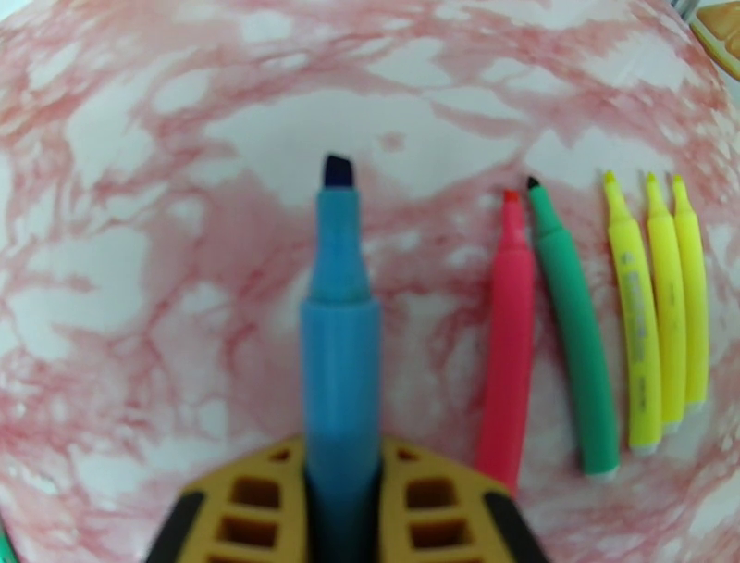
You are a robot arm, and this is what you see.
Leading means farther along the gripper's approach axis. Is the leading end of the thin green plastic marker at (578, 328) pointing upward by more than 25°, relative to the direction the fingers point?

Yep.

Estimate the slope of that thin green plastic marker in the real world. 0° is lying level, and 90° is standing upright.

1°.

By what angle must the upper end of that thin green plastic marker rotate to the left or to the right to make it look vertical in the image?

Turn it right by 13°.

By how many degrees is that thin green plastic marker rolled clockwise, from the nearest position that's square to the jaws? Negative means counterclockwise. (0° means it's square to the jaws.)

-15

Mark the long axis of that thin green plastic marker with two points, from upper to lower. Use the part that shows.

(530, 177) and (601, 481)

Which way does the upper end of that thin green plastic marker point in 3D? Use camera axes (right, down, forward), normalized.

(-0.21, -0.95, 0.25)

